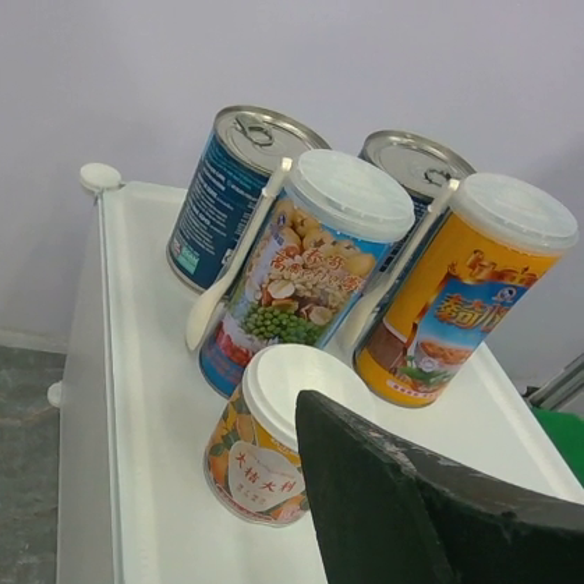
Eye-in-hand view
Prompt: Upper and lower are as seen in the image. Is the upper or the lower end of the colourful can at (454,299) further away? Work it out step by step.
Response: Ends: upper (538,189); lower (380,396)
Axis, lower to upper (right, down, forward): (0.34, -0.74, -0.57)
Result: The lower end

